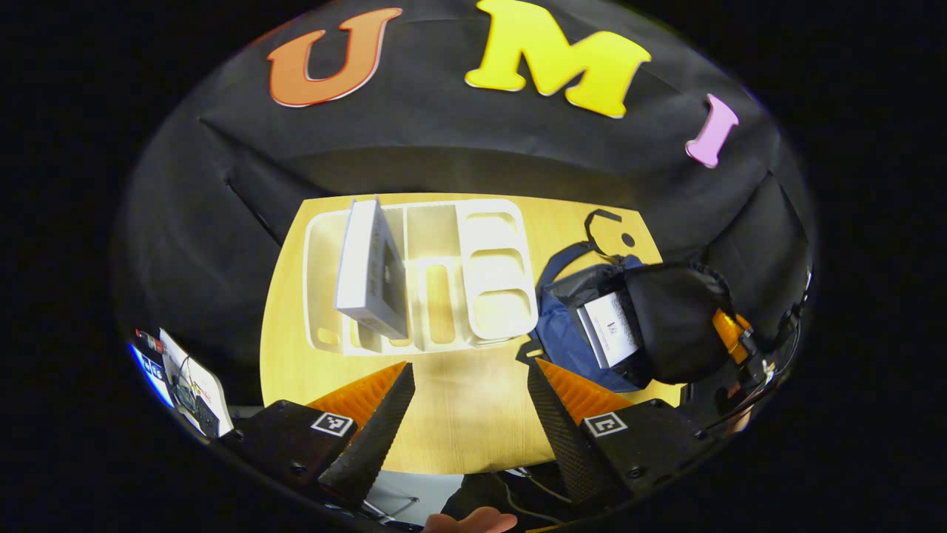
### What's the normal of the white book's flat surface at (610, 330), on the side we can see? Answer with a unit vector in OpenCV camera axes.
[0.10, -0.40, -0.91]

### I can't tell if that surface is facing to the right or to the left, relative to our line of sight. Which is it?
to the right

